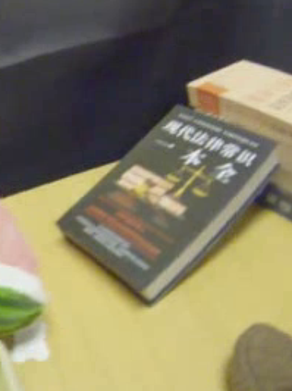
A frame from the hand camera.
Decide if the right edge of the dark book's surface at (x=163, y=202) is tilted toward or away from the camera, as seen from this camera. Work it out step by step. Normal (right, down, forward): (-0.27, -0.62, -0.74)
Result: Toward the camera
